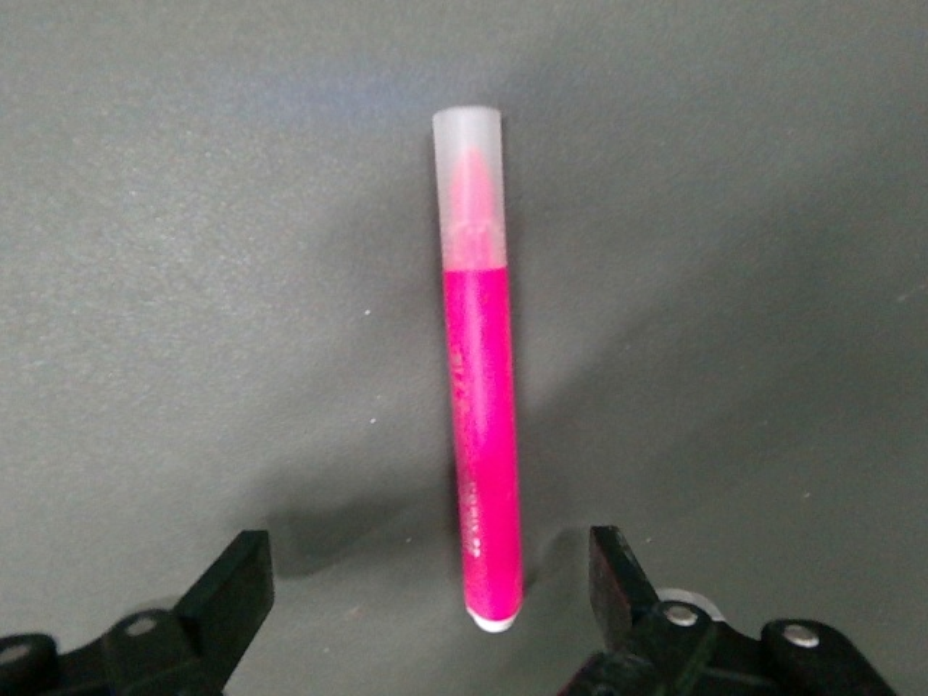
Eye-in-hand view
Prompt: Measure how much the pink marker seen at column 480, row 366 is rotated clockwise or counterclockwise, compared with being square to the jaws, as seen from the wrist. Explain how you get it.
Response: Ends: lower column 495, row 631; upper column 465, row 106
Axis, upper to lower (right, down, forward): x=0.06, y=0.98, z=0.19
Fingers: x=0.01, y=-0.08, z=1.00
Result: 2 degrees counterclockwise

